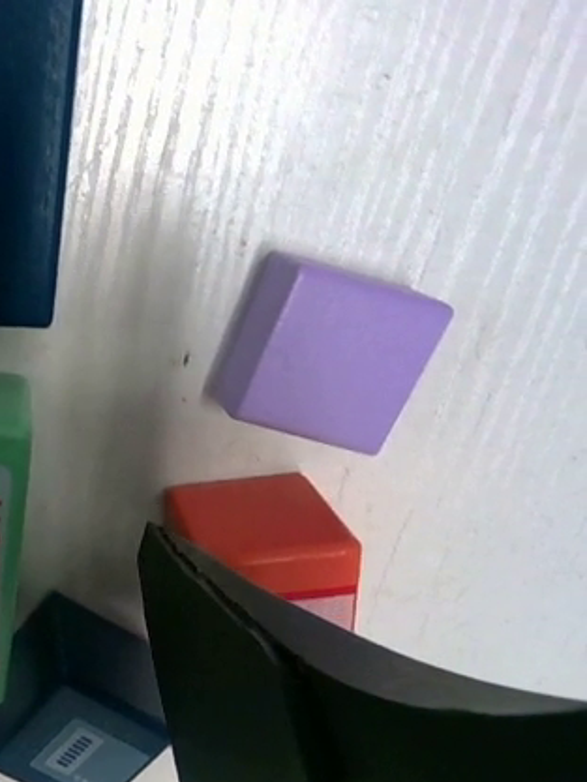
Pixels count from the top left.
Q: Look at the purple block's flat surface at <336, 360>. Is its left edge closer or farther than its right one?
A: Closer.
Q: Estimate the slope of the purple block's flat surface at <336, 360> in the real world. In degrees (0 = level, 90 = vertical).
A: 1 degree.
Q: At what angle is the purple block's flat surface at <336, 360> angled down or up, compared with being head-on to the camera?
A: Down by 17 degrees.
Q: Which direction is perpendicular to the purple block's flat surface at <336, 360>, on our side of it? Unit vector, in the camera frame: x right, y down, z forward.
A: (0.34, 0.31, -0.89)
